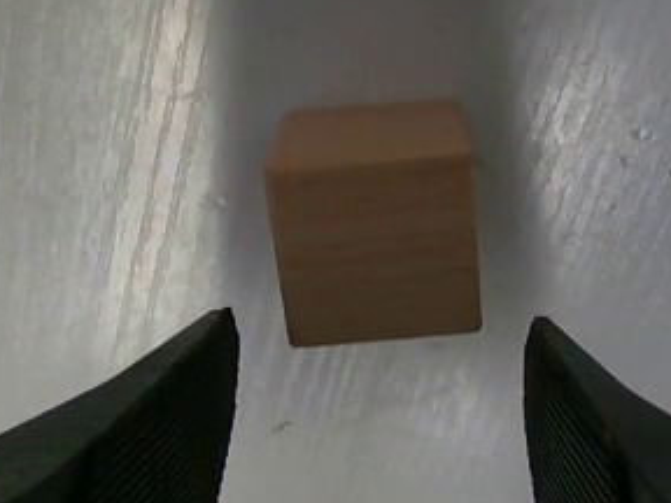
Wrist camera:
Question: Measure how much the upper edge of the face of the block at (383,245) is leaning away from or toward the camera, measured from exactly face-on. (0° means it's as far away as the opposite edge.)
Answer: toward by 23 degrees

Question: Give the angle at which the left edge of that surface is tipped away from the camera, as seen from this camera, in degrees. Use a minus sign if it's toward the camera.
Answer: 1

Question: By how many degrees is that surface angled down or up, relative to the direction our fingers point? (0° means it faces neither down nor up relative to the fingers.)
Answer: up by 29 degrees

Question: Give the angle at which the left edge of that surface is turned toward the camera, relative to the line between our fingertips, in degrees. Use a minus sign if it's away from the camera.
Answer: 1

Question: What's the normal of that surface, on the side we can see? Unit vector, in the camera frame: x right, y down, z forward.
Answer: x=-0.06, y=0.39, z=-0.92

